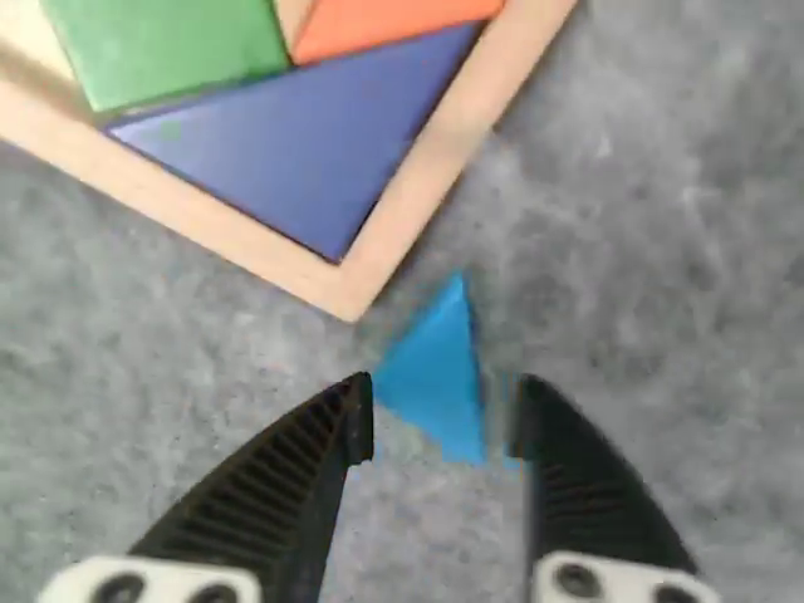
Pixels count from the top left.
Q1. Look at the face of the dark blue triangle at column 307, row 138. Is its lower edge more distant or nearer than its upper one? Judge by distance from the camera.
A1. More distant

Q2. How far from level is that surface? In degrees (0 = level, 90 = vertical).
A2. 3°

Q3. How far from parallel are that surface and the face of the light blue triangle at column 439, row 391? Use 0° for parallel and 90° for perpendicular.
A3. 3°

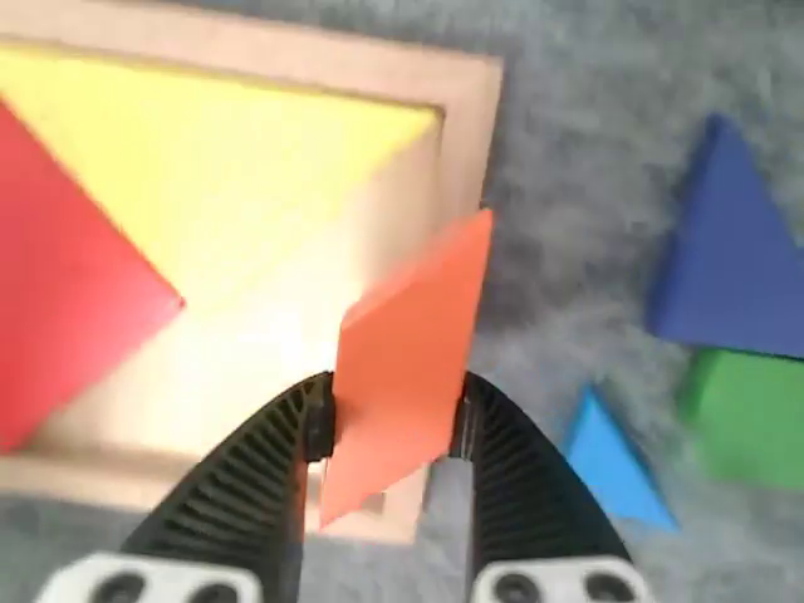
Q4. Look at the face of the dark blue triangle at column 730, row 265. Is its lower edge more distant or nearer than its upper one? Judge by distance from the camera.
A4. More distant

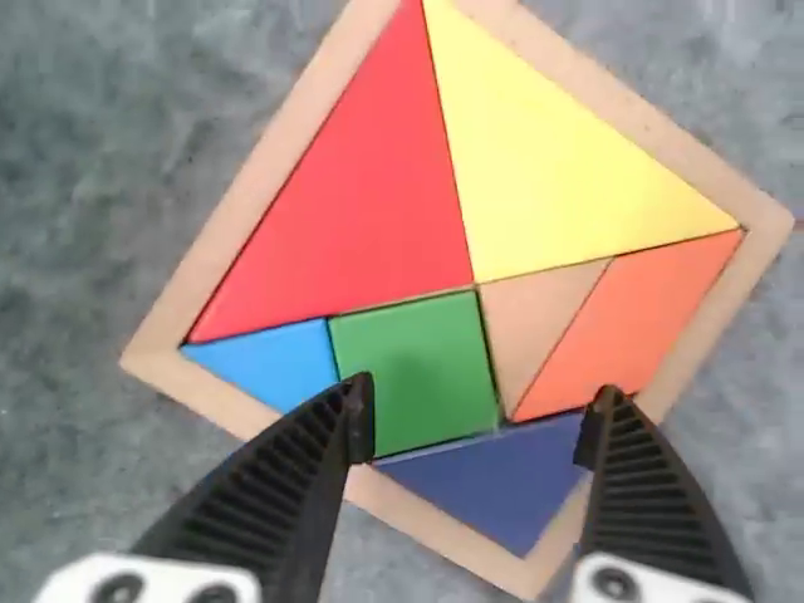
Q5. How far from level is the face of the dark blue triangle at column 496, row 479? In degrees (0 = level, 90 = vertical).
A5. 2°

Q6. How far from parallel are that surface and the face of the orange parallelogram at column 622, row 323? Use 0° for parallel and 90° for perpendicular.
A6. 1°

